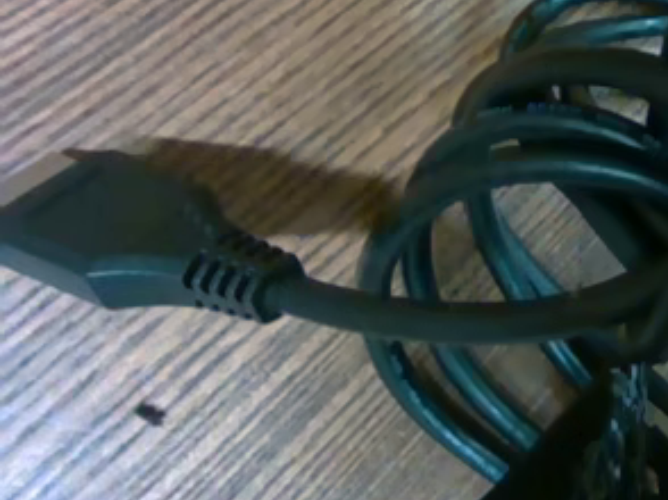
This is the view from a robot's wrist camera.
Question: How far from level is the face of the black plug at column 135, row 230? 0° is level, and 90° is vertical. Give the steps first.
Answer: Normal (right, down, forward): [-0.32, -0.49, -0.81]
Up: [0.04, 0.00, -1.00]
Result: 37 degrees.

